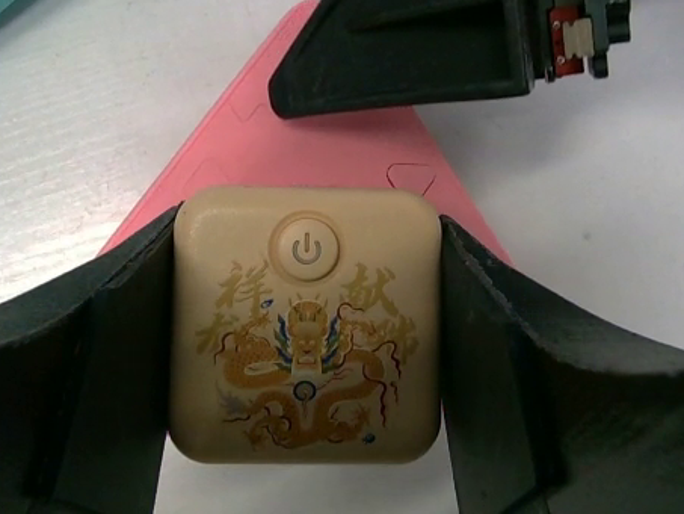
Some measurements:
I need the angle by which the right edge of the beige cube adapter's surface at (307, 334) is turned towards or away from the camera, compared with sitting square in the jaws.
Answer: away from the camera by 1 deg
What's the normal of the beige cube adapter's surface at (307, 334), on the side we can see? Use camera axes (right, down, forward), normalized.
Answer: (0.02, 0.04, -1.00)
